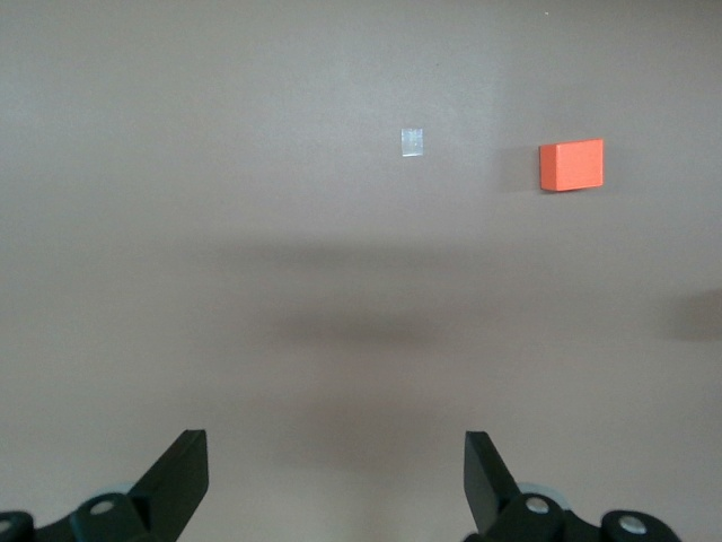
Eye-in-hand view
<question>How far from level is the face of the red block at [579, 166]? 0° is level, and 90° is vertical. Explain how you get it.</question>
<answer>Normal (right, down, forward): [-0.01, 0.22, -0.98]
Up: [-0.03, 0.22, -0.98]
Result: 1 degree</answer>
